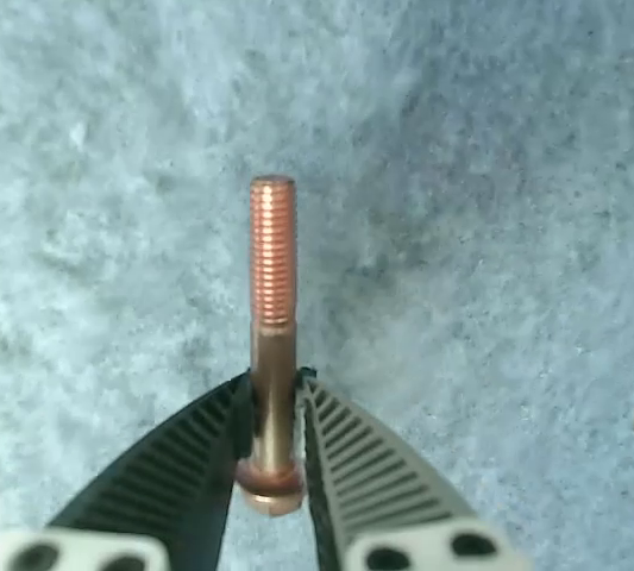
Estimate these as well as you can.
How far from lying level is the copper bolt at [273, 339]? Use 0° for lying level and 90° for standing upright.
10 deg
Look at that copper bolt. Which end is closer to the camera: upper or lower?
the upper end
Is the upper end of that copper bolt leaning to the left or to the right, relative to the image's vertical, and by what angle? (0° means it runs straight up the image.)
0 deg
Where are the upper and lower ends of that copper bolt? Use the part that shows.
[274, 175] and [272, 514]
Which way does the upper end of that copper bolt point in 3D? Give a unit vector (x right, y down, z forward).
(0.03, -0.95, -0.30)
